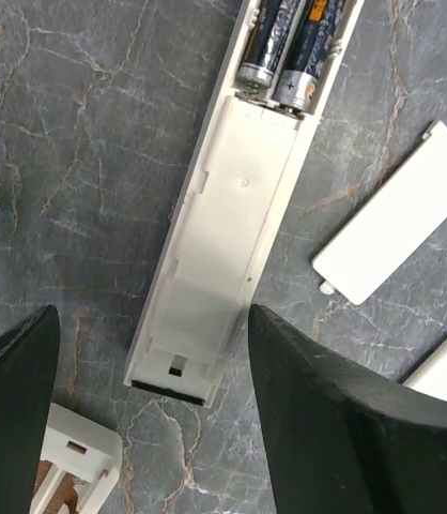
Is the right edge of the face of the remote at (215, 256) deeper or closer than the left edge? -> deeper
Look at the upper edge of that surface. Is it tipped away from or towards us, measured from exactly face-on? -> towards
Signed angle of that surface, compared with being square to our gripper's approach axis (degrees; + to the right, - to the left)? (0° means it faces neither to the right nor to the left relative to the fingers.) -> 3
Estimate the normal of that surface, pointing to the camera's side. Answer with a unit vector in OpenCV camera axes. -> (0.18, 0.23, -0.96)
